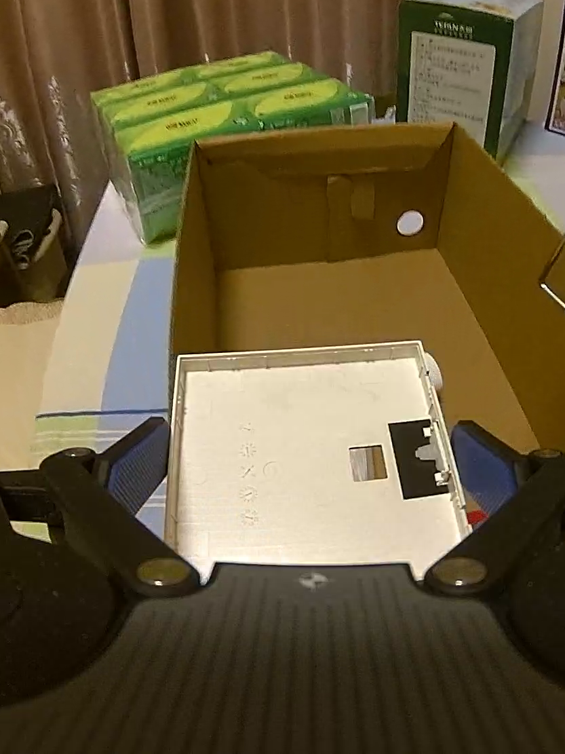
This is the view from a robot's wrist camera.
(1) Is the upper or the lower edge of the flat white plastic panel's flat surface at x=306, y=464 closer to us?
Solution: The lower edge.
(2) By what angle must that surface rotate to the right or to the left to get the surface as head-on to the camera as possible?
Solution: Turn it to the right by 4 degrees.
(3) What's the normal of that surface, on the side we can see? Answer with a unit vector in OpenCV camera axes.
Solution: (-0.10, -0.56, -0.82)
